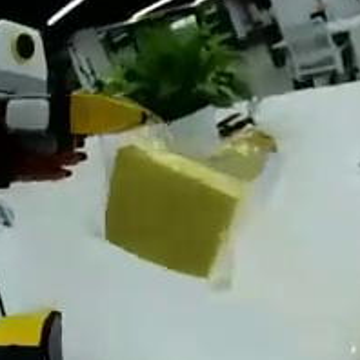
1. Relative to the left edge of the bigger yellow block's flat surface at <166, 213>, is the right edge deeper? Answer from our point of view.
nope
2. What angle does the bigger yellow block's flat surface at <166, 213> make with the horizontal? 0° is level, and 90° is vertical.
71°
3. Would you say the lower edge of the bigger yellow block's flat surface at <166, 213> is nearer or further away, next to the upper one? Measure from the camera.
further away
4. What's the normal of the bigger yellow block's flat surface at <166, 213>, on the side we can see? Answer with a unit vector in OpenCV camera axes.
[-0.37, 0.11, -0.92]
